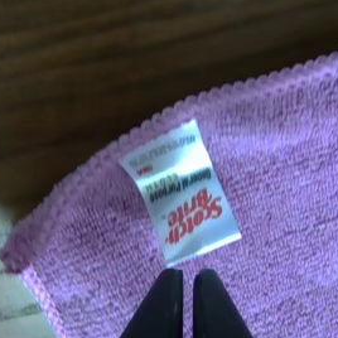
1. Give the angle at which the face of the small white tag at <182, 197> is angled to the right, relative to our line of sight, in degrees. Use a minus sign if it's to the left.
14
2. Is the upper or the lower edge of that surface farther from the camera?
Lower.
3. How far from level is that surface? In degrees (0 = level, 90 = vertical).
4°.
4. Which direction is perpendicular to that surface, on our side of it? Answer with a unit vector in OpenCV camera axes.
[0.19, 0.29, -0.94]
